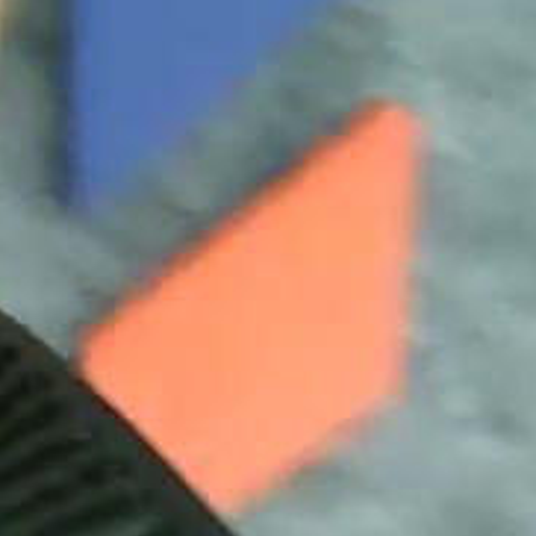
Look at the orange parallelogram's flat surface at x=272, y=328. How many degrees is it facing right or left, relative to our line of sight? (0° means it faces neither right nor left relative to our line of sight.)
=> Right by 15°
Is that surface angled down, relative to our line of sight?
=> Yes
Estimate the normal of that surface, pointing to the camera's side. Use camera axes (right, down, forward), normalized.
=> x=0.26, y=0.24, z=-0.94
